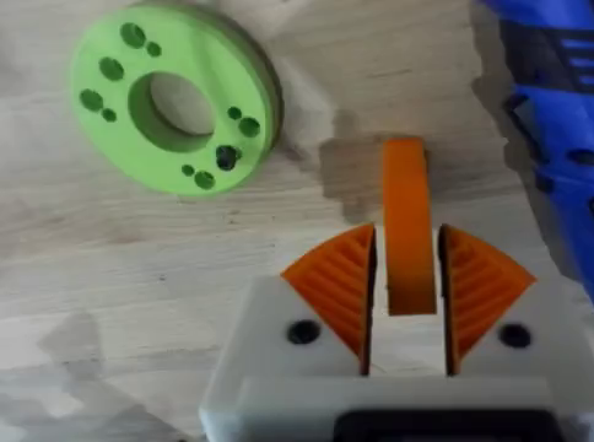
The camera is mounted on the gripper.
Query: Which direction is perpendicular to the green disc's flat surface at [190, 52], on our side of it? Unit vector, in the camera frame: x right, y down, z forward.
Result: [-0.17, 0.54, -0.82]
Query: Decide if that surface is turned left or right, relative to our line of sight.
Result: Left.
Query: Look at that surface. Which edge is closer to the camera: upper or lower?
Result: The upper edge.
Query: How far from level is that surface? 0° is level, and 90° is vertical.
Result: 0 degrees.
